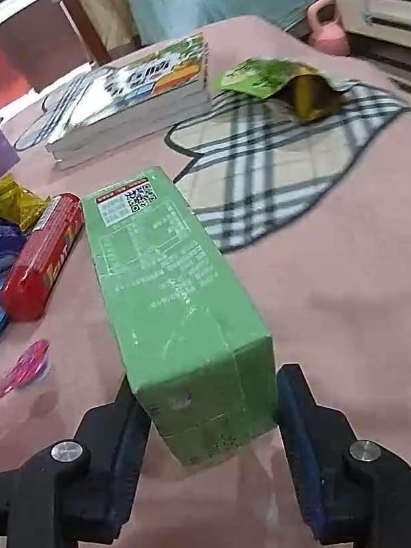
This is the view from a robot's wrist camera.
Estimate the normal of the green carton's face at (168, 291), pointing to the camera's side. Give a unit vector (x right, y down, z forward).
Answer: x=-0.26, y=-0.65, z=-0.72
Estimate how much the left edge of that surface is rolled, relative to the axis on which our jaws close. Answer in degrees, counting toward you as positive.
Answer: -15
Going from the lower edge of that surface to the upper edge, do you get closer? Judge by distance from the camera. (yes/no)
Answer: no
